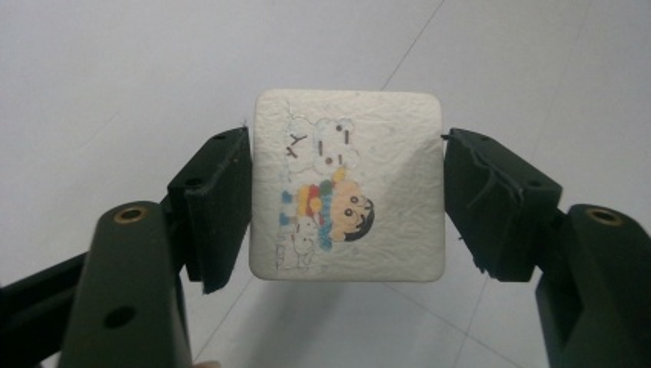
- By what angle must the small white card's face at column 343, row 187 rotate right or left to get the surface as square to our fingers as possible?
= turn it 5° left
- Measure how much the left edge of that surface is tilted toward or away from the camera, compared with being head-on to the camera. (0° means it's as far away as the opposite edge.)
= 8° toward the camera
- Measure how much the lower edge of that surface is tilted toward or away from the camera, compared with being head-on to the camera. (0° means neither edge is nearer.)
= 6° toward the camera
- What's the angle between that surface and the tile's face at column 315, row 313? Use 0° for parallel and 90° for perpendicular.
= 20°
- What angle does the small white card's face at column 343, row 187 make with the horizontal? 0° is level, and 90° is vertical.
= 18°
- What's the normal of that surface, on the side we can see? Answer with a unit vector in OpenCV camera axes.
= (0.08, -0.12, -0.99)
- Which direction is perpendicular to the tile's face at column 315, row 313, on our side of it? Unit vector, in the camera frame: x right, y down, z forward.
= (0.00, -0.44, -0.90)
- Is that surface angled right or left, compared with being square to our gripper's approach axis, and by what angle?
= 0°
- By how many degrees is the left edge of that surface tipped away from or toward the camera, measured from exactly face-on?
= 1° away from the camera
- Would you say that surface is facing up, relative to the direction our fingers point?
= yep
